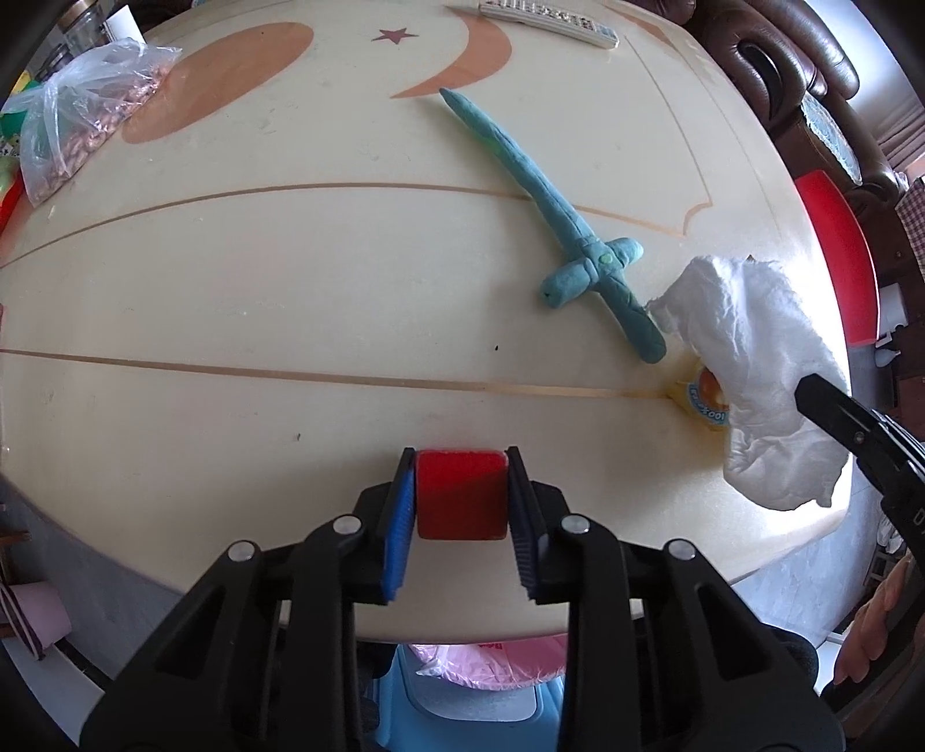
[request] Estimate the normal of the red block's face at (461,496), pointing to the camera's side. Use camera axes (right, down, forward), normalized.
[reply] [-0.02, -0.05, -1.00]
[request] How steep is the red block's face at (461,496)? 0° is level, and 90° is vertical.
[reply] 10°
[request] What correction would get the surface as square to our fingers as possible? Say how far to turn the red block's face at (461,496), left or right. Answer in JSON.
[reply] {"turn": "right", "degrees": 2}
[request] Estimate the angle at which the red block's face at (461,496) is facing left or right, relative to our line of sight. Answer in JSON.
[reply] {"direction": "left", "degrees": 1}
